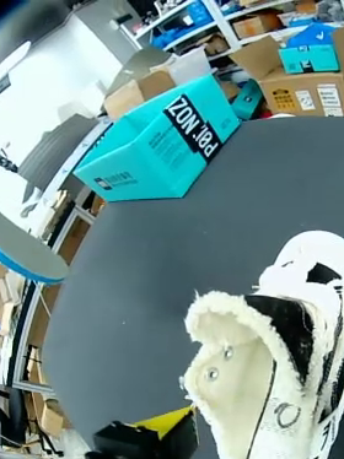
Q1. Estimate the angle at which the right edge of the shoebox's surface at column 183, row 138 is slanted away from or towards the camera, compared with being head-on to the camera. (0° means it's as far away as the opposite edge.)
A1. 40 degrees away from the camera

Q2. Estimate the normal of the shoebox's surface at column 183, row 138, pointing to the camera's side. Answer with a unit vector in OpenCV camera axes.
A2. (0.62, 0.11, -0.78)

